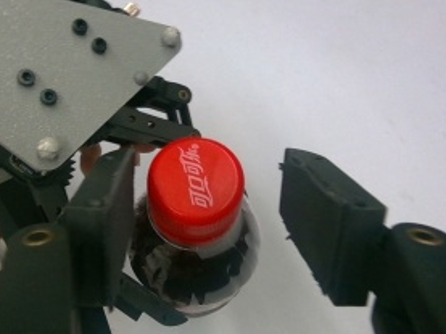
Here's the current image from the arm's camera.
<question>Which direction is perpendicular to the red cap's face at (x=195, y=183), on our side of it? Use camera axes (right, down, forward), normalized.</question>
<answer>(0.14, -0.34, -0.93)</answer>
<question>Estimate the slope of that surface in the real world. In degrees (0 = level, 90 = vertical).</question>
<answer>6 degrees</answer>
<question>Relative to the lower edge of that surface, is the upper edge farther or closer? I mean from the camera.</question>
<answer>farther</answer>
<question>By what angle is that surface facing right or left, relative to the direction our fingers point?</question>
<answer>1 degree right</answer>
